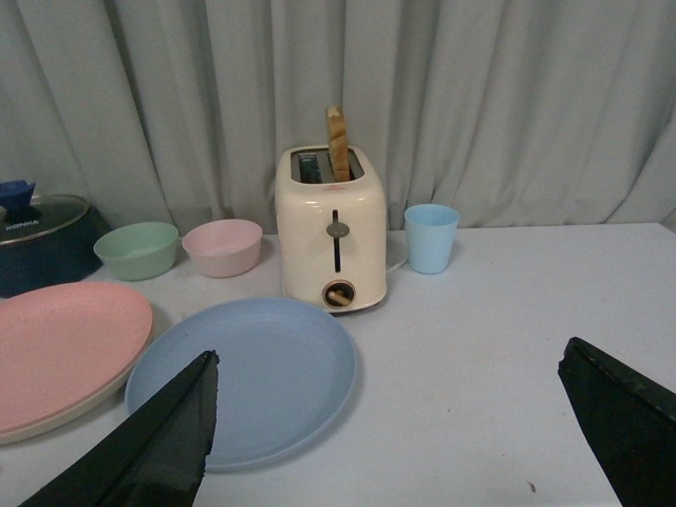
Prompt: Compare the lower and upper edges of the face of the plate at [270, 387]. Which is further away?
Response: Upper

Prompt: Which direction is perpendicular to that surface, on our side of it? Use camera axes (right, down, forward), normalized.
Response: (-0.04, -0.86, -0.50)

